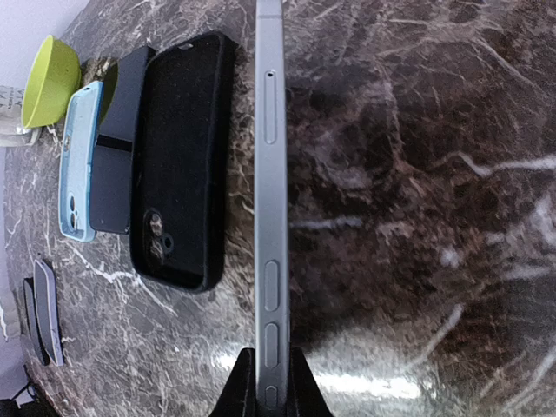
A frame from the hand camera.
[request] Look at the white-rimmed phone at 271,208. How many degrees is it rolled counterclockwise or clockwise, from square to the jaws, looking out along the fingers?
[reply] 0 degrees
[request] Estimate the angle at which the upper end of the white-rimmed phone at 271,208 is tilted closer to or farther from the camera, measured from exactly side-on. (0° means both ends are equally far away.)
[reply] 9 degrees farther
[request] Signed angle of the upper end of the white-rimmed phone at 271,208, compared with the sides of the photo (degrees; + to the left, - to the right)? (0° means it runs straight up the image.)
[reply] 1
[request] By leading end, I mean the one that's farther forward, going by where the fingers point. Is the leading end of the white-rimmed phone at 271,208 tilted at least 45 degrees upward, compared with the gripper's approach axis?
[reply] yes
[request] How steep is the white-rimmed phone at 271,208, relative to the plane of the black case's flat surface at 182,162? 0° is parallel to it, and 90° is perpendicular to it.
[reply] 5 degrees
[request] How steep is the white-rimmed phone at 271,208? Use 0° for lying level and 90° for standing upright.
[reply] 4 degrees
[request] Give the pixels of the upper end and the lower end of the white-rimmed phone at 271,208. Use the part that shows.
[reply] 268,0 and 273,416
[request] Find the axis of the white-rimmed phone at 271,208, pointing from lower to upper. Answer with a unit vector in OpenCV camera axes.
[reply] [-0.01, -1.00, 0.09]
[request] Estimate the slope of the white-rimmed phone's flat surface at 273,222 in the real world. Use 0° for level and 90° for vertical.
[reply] 29 degrees
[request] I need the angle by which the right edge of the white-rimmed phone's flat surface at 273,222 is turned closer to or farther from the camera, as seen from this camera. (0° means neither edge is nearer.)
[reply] 3 degrees closer
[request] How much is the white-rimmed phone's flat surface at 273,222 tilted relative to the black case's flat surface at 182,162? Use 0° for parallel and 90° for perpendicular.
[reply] 30 degrees
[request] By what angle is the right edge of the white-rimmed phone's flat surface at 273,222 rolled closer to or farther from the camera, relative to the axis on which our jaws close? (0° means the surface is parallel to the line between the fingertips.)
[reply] 3 degrees closer
